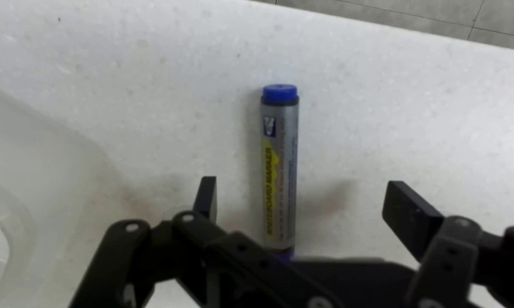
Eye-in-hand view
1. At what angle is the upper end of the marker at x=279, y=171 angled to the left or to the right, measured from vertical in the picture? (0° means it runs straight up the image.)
0°
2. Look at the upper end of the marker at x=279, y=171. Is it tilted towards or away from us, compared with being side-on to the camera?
towards us
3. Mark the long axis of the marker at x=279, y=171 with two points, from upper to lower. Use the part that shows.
x=279, y=84 and x=278, y=260
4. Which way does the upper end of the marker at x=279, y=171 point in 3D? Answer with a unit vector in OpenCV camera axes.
x=-0.02, y=-0.92, z=-0.40
